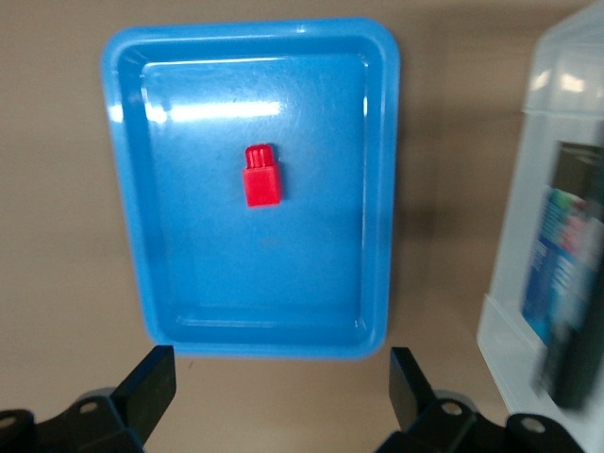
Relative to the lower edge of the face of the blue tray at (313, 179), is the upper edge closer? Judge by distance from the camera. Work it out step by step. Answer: Normal (right, down, forward): x=-0.06, y=0.29, z=-0.96
Result: Yes.
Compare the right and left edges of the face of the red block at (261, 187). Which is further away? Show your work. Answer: Normal (right, down, forward): x=-0.09, y=0.33, z=-0.94
Result: The left edge.
